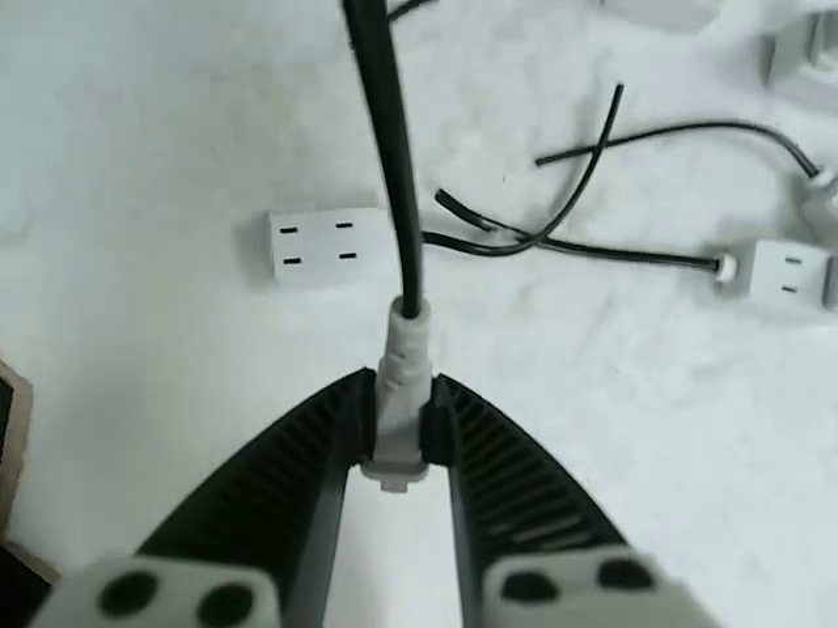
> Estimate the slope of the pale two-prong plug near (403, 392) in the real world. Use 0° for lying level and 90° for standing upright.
29 degrees
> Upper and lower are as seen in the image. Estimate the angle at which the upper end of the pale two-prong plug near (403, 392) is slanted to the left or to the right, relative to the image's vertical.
Right by 5 degrees
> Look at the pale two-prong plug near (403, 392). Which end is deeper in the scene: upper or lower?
Lower
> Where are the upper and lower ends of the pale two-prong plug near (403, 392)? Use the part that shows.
(411, 297) and (393, 492)
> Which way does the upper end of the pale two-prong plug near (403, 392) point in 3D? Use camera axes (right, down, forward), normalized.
x=0.09, y=-0.89, z=-0.45
